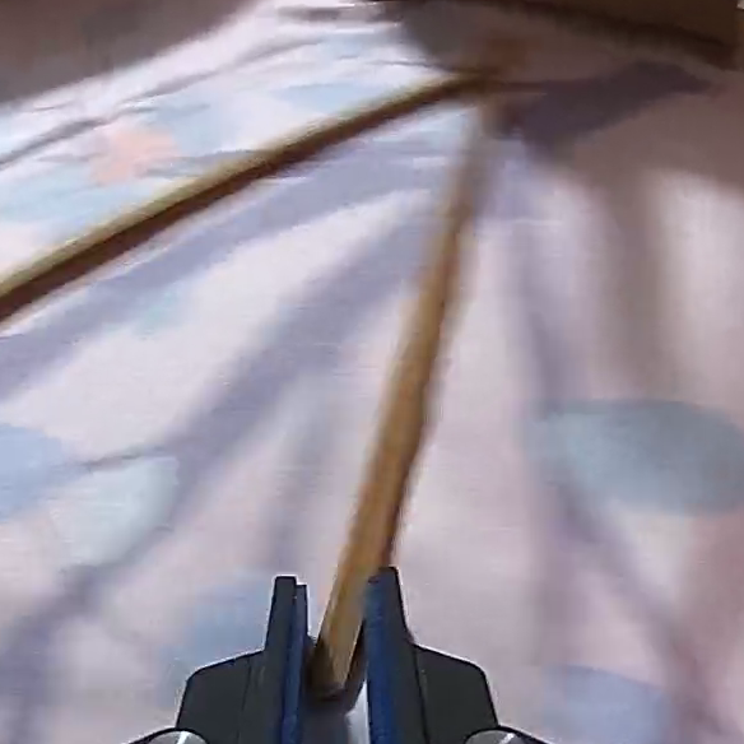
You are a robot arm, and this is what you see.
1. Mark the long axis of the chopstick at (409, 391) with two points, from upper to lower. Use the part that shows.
(491, 85) and (321, 694)
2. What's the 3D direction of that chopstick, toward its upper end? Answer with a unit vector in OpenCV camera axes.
[0.25, -0.77, 0.59]
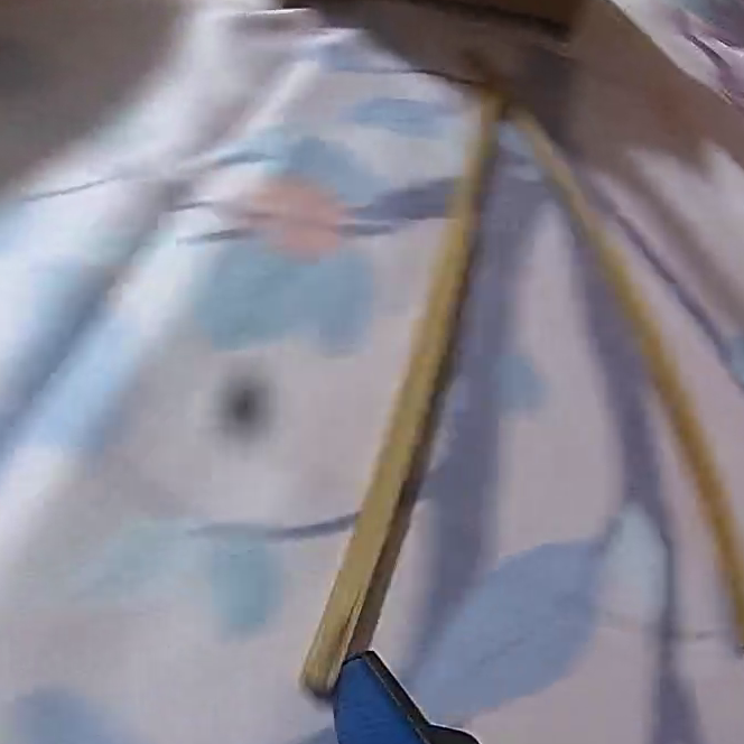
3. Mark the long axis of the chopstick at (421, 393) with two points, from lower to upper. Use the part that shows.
(312, 692) and (486, 84)
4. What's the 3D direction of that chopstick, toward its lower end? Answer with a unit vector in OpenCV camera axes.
[-0.28, 0.77, -0.58]
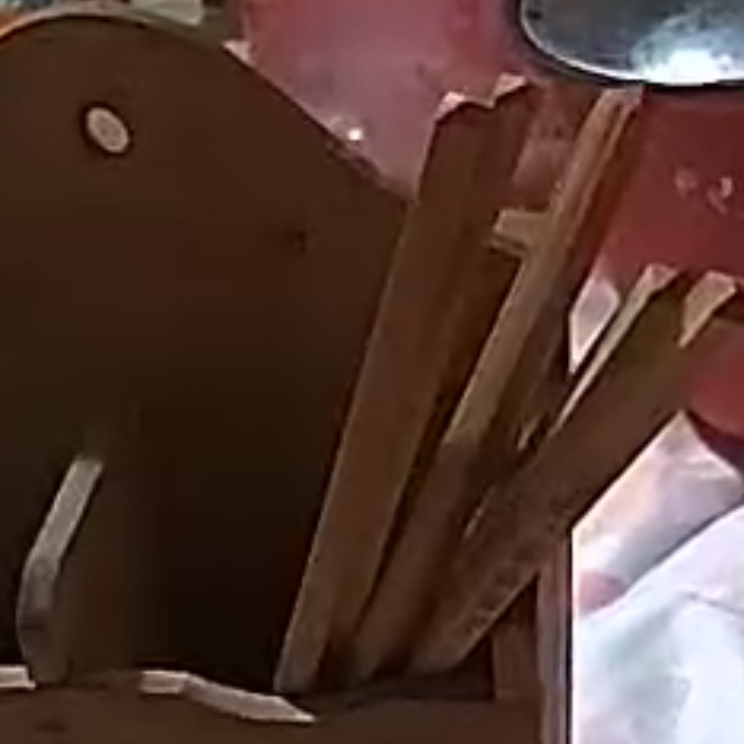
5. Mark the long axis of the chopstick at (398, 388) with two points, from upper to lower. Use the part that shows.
(499, 76) and (301, 702)
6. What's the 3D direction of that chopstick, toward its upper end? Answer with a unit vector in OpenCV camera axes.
[0.20, -0.68, -0.70]
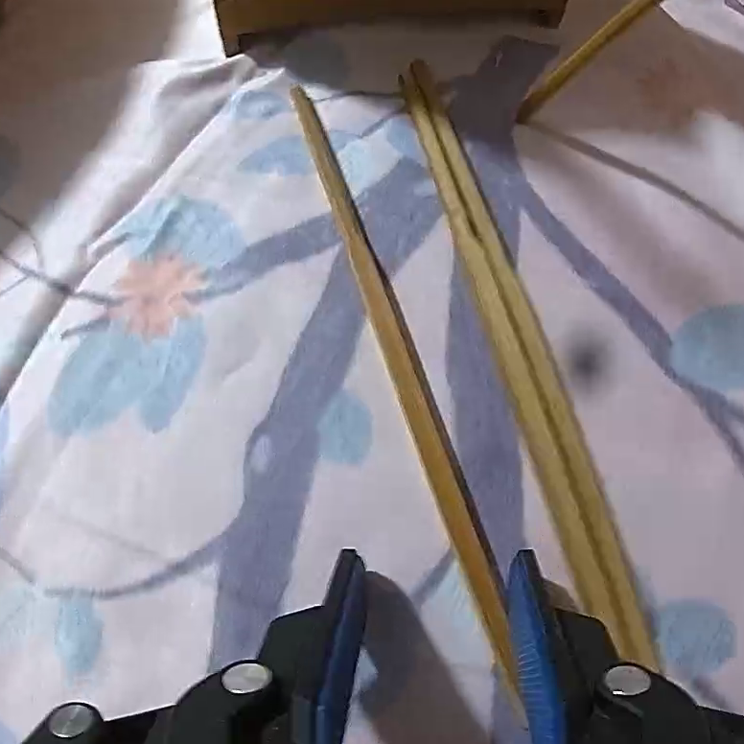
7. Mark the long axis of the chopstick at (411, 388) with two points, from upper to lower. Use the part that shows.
(298, 85) and (526, 690)
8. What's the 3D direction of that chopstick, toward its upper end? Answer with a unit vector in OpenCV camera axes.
[-0.31, -0.87, 0.39]
